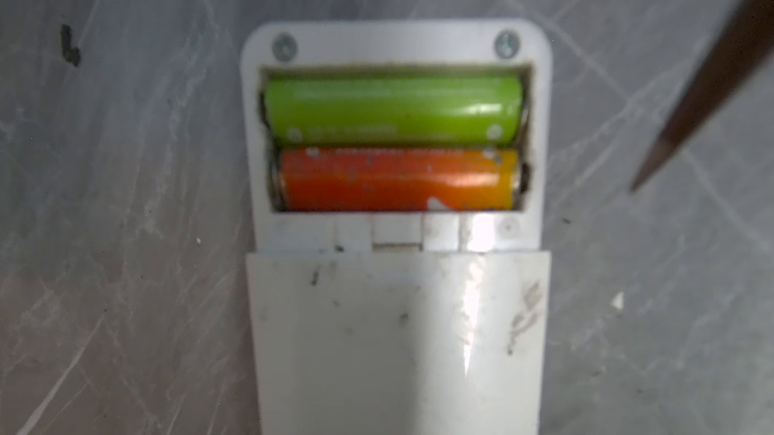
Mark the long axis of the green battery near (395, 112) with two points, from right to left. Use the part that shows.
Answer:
(524, 112) and (264, 112)
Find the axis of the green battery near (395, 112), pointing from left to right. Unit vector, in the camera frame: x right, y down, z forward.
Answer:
(1.00, 0.01, -0.10)
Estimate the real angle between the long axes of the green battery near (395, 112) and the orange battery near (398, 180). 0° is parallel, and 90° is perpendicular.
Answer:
1 degree
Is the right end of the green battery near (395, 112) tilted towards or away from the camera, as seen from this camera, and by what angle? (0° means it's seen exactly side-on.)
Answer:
5 degrees towards the camera
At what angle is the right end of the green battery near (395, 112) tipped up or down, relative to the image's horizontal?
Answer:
0 degrees
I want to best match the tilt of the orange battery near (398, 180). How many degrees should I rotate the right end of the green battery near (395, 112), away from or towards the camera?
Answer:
turn it 1 degree away from the camera
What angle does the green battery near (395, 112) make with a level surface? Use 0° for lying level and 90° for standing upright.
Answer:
20 degrees
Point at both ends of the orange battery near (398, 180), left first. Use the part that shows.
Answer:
(274, 181) and (521, 179)
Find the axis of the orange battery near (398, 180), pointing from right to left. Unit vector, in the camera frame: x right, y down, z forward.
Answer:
(-1.00, 0.01, 0.09)
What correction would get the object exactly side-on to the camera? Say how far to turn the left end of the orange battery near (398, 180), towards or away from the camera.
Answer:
turn it 4 degrees towards the camera
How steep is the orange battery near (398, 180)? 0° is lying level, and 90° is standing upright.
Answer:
20 degrees
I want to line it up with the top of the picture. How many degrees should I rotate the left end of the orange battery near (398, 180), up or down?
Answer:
turn it 1 degree up
